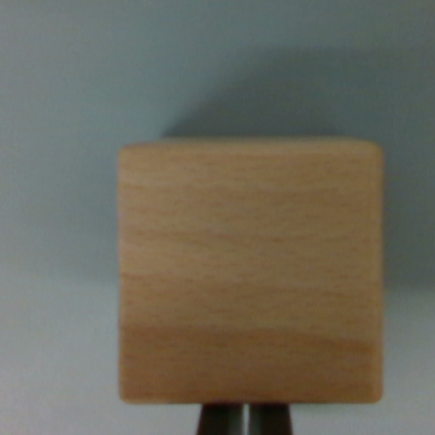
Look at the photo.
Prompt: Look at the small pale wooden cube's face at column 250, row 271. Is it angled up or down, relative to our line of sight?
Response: down

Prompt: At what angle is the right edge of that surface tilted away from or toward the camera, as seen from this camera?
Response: toward by 3°

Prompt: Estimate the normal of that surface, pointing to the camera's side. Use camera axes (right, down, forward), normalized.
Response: (-0.10, 0.11, -0.99)

